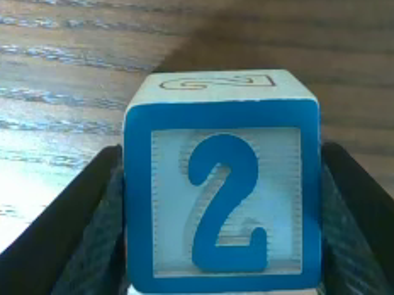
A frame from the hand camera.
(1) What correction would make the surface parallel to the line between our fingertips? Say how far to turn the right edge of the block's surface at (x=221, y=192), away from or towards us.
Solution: 0 degrees.
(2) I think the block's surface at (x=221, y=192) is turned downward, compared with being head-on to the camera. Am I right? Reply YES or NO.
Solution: YES
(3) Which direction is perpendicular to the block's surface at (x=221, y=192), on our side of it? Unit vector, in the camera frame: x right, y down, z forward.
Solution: [-0.03, 0.26, -0.97]
